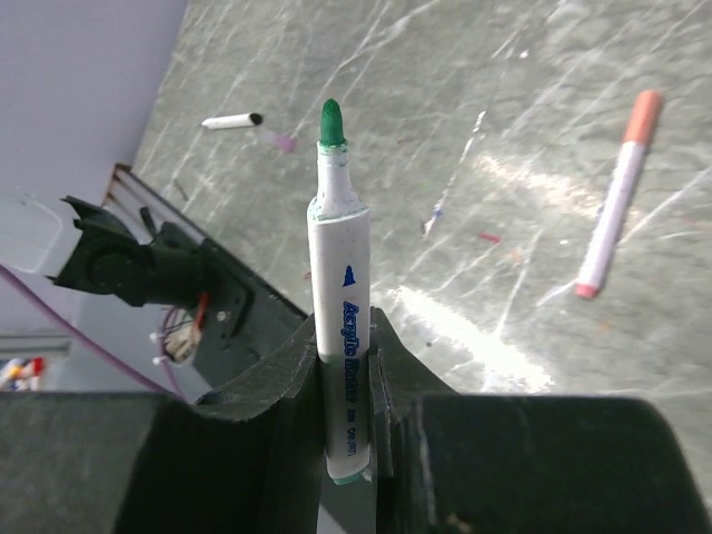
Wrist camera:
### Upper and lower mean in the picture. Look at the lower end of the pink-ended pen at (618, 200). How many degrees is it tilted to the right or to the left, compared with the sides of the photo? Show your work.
Ends: lower (585, 298); upper (654, 90)
Result: 18° to the left.

